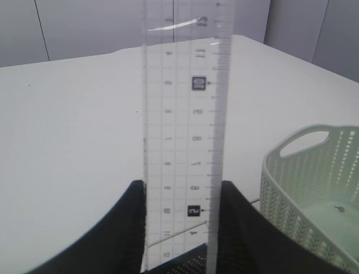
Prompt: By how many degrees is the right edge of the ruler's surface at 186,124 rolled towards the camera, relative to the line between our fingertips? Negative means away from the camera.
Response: 4

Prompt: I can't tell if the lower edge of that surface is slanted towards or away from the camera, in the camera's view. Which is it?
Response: away from the camera

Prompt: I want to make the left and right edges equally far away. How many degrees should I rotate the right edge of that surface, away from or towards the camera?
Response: turn it 2 degrees away from the camera

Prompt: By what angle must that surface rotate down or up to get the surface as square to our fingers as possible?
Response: turn it 7 degrees down

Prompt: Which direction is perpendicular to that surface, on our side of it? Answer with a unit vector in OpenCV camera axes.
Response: x=-0.06, y=0.27, z=-0.96

